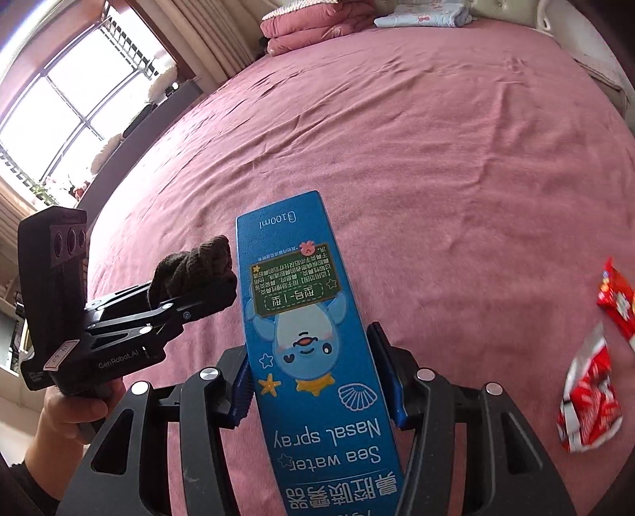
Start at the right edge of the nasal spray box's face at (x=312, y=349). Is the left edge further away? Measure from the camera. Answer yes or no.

Yes

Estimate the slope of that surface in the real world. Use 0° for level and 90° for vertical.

12°

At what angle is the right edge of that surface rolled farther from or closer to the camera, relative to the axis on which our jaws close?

11° closer

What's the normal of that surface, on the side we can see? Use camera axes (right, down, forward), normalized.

(-0.18, -0.48, -0.86)

